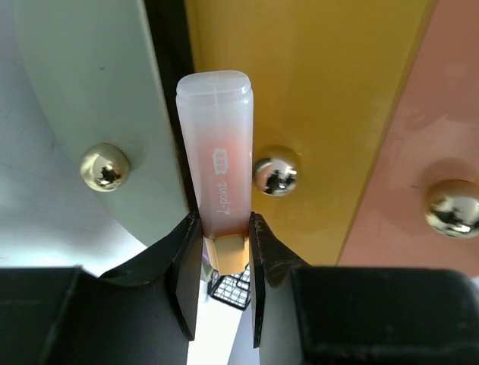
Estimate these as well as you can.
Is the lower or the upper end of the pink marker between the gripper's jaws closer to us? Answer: Upper.
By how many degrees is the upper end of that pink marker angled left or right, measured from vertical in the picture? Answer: Left by 6°.
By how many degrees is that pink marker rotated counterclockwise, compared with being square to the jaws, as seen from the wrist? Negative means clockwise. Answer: 2
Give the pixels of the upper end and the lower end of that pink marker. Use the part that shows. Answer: (211, 71) and (232, 273)
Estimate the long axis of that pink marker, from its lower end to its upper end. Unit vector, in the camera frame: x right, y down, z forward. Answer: (-0.04, -0.73, -0.69)
